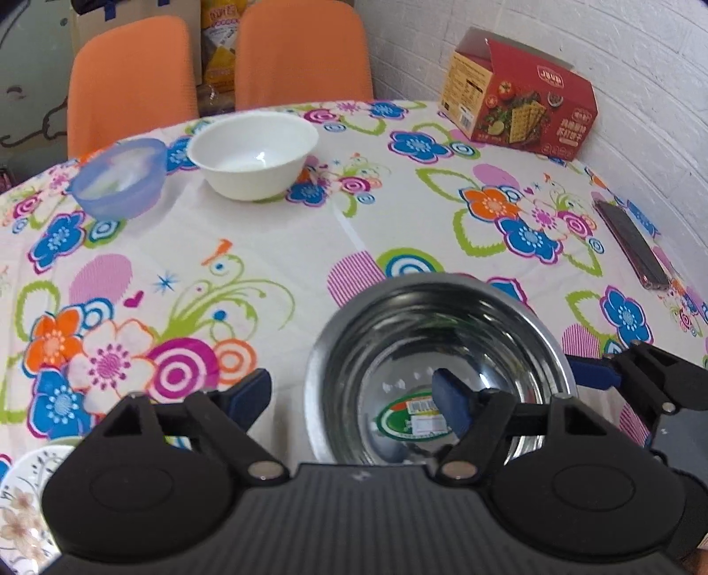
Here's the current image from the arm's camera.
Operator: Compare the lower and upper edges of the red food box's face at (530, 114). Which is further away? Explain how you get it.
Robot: Normal (right, down, forward): [0.17, 0.79, -0.59]
Result: the lower edge
